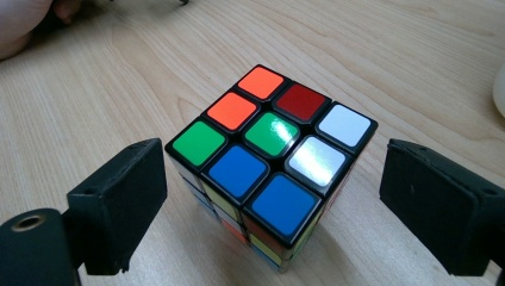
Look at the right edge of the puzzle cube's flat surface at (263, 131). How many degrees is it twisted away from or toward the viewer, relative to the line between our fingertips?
Toward by 5 degrees.
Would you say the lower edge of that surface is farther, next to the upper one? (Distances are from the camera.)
No.
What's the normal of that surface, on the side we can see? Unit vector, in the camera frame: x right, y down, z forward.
[-0.07, -0.54, -0.84]
